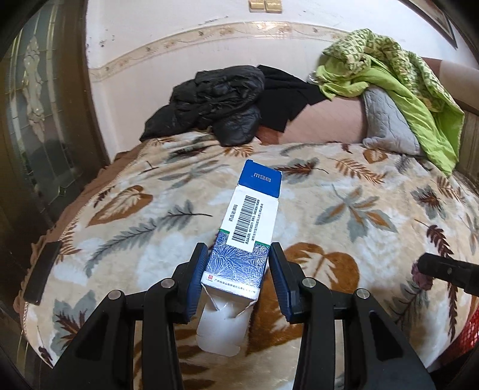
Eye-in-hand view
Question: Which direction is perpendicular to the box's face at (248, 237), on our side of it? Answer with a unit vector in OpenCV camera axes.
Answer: x=0.19, y=-0.60, z=-0.77

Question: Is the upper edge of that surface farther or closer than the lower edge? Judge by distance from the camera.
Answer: Farther

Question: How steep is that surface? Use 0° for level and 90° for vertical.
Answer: 24°

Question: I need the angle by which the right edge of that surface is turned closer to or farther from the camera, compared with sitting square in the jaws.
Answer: Farther by 10°

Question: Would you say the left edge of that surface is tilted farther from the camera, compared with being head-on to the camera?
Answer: No

